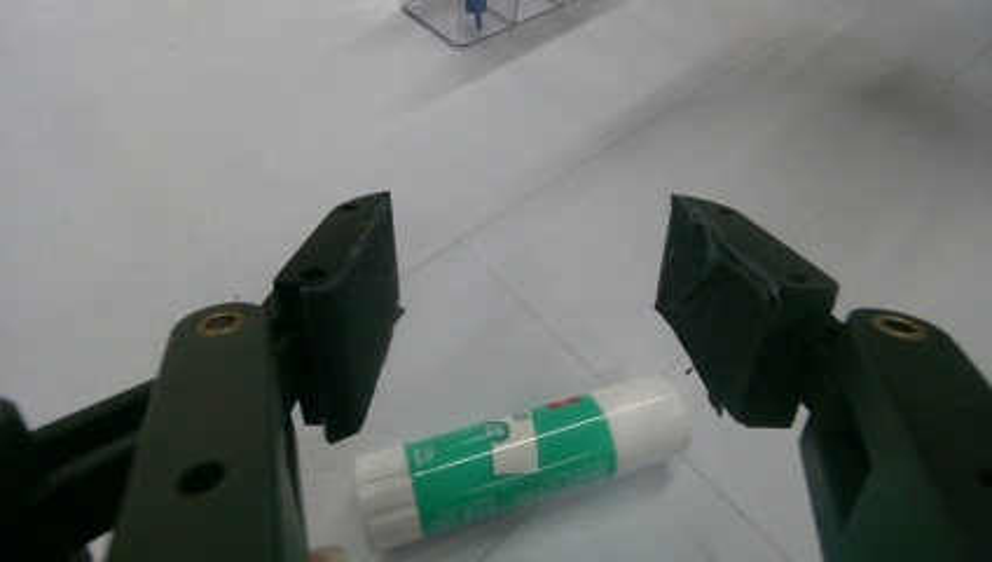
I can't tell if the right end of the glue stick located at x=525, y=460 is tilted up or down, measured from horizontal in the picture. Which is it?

up

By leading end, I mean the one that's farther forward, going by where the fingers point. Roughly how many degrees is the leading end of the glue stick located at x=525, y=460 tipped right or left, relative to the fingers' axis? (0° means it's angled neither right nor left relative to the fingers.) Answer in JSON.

{"direction": "right", "degrees": 73}

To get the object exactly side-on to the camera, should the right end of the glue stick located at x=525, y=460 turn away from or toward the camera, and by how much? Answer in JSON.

{"turn": "toward", "degrees": 13}

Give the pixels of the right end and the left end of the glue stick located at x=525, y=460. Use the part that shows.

x=684, y=407 and x=360, y=513

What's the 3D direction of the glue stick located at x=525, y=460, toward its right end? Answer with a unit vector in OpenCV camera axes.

x=0.95, y=-0.22, z=0.23

